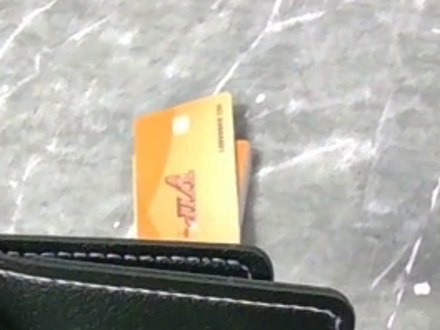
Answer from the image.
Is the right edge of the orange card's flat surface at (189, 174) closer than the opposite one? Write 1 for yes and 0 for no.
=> 1
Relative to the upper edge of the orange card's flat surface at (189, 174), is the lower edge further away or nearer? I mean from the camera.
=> Nearer.
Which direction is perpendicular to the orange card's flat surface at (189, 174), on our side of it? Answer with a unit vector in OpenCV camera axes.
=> [-0.49, -0.38, -0.78]
